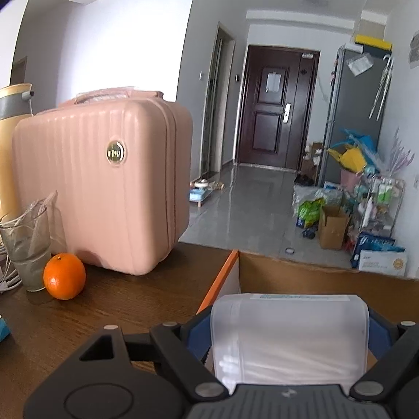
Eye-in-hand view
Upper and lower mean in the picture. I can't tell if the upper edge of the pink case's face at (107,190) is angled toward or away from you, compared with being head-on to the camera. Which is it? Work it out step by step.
Normal (right, down, forward): x=-0.27, y=0.37, z=-0.89
Result: toward
